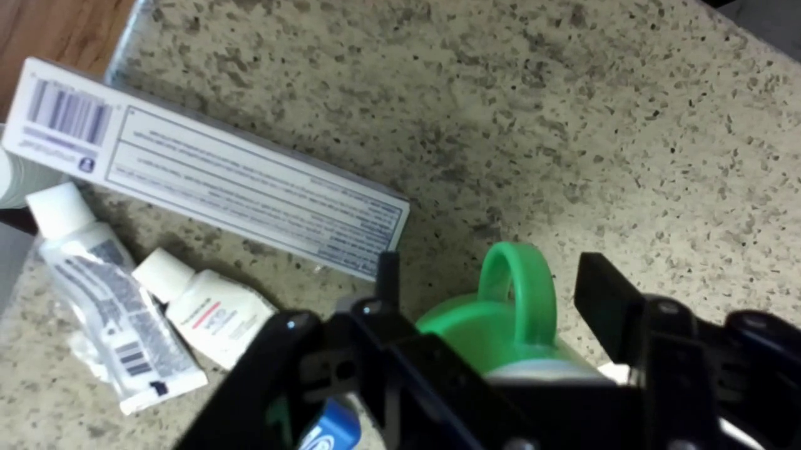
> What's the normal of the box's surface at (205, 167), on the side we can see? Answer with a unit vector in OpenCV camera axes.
[0.11, 0.17, -0.98]
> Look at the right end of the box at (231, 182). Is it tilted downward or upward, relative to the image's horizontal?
down
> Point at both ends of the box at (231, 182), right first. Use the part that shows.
(396, 245) and (10, 96)
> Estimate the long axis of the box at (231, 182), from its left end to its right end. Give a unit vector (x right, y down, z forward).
[0.92, 0.36, 0.17]
